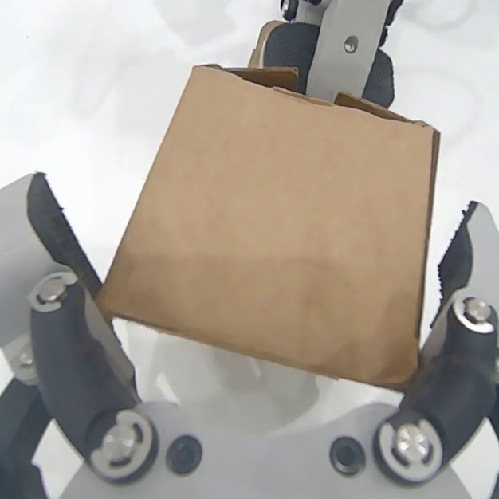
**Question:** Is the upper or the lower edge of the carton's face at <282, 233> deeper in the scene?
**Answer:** upper

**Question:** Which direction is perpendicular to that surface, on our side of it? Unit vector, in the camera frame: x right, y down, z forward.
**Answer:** (0.04, -0.29, -0.95)

